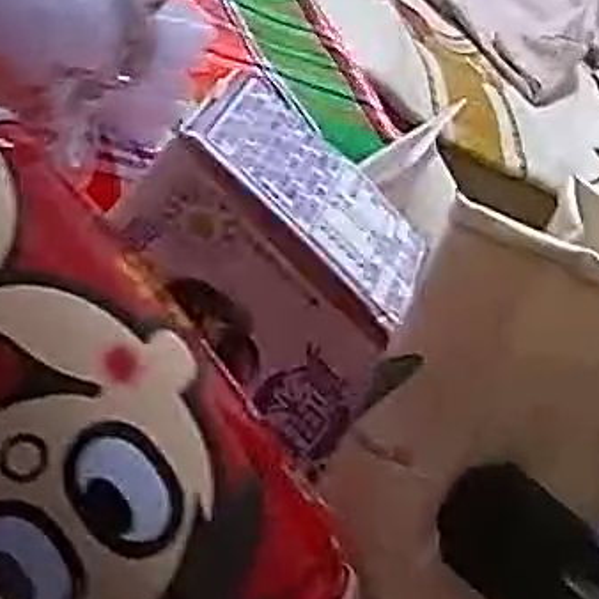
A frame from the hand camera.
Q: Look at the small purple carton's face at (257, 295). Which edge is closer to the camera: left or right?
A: right
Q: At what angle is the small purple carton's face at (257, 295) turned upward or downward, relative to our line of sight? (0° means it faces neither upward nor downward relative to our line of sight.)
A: down by 24 degrees
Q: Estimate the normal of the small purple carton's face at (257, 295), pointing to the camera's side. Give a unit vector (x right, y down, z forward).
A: (-0.18, 0.40, -0.90)
